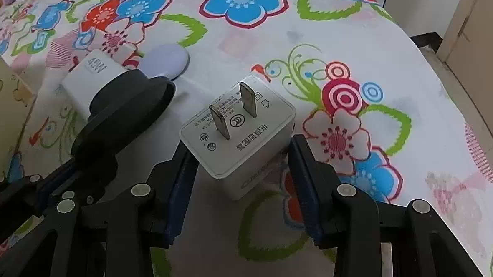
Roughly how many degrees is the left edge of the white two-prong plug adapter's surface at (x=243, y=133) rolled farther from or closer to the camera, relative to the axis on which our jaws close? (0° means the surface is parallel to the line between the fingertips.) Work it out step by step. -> Normal (right, down, forward): x=-0.04, y=-0.39, z=-0.92
Line between the fingertips: x=1.00, y=0.00, z=0.02
Result: Farther by 3 deg.
